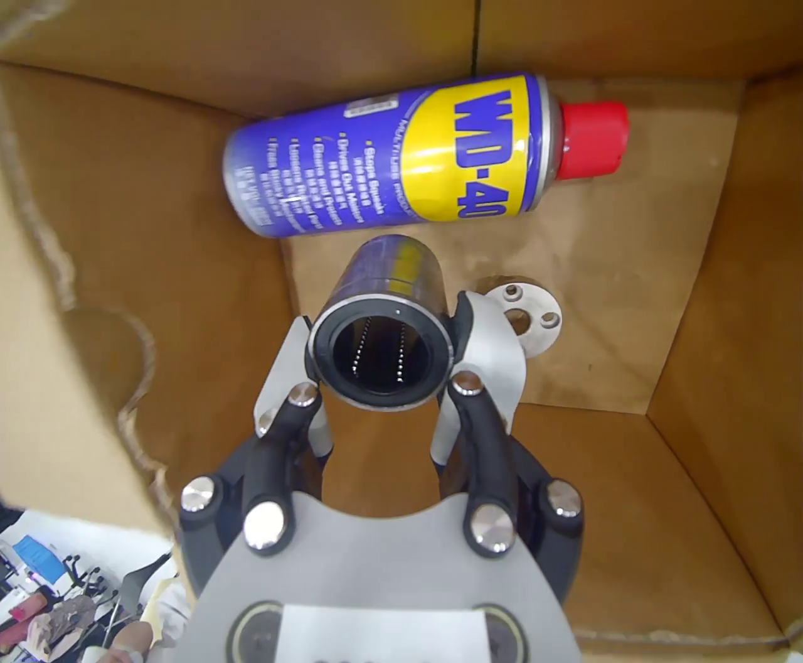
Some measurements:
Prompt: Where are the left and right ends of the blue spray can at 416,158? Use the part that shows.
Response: 227,190 and 628,133

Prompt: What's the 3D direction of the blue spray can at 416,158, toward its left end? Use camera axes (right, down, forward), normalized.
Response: x=-0.98, y=0.03, z=0.20

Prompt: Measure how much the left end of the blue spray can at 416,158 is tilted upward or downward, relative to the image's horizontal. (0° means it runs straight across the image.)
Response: 8° down.

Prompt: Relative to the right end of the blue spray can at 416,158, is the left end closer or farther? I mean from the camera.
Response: Farther.

